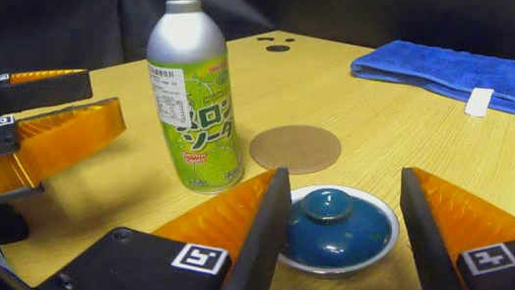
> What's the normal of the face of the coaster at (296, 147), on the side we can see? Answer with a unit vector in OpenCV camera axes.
x=-0.06, y=-0.83, z=-0.55
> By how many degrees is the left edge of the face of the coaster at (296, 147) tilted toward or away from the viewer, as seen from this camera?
away by 2 deg
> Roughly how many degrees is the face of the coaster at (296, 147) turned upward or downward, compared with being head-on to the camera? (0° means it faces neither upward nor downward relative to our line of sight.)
up by 56 deg
